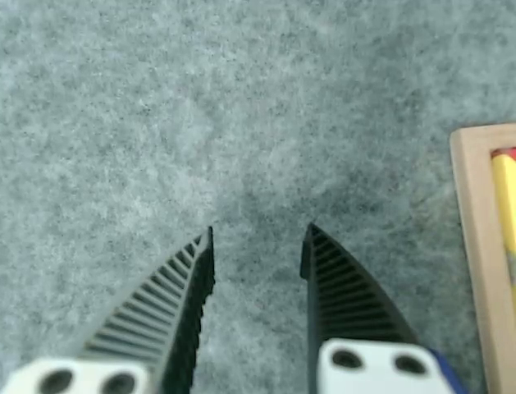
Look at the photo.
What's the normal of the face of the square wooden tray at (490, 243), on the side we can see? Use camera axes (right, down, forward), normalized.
(-0.04, -0.11, -0.99)
